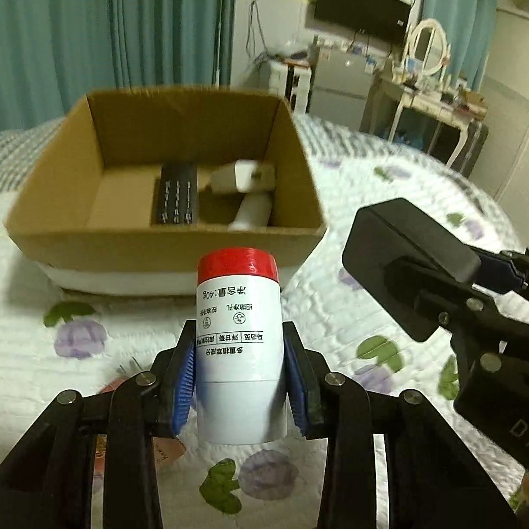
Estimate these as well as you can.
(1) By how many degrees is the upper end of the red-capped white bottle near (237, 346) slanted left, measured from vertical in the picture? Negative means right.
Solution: 1
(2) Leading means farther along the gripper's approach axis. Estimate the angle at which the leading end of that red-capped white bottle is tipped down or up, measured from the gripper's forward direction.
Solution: 50° up
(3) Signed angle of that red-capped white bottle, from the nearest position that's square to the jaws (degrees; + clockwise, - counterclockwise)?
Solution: -1
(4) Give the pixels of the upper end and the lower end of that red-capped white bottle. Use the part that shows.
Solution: (236, 248) and (239, 444)
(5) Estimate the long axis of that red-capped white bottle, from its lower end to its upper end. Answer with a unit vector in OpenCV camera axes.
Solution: x=-0.05, y=-0.91, z=0.40
